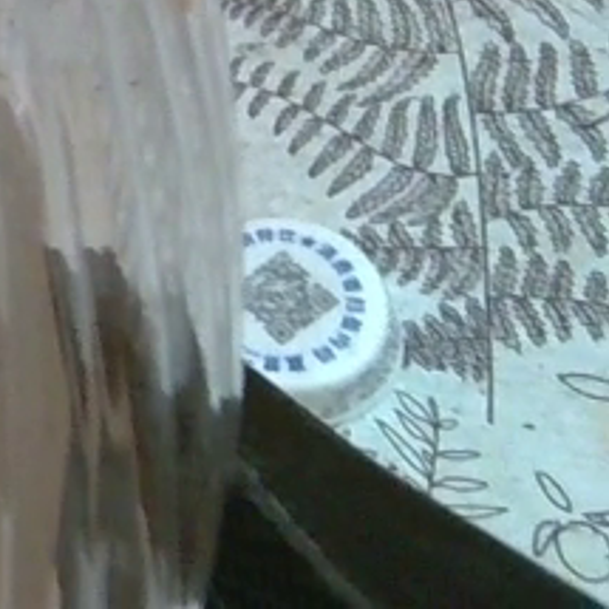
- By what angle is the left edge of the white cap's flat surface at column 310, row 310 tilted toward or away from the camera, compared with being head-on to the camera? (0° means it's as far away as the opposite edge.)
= away by 5°
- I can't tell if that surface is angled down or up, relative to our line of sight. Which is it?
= up
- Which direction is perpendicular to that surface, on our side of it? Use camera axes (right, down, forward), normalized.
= [-0.08, -0.39, -0.92]
